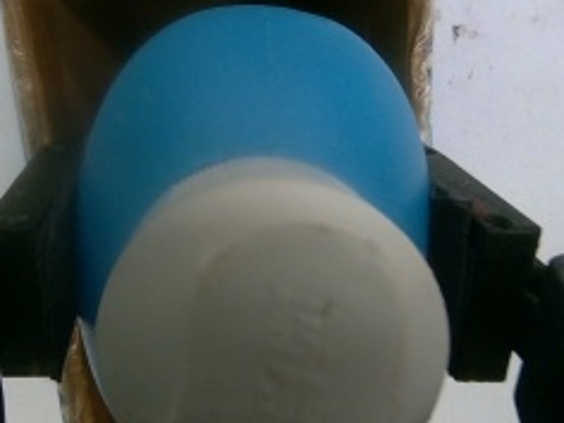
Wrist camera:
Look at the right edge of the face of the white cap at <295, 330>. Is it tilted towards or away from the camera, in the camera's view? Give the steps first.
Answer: Normal (right, down, forward): [0.15, 0.20, -0.97]
Result: Away.
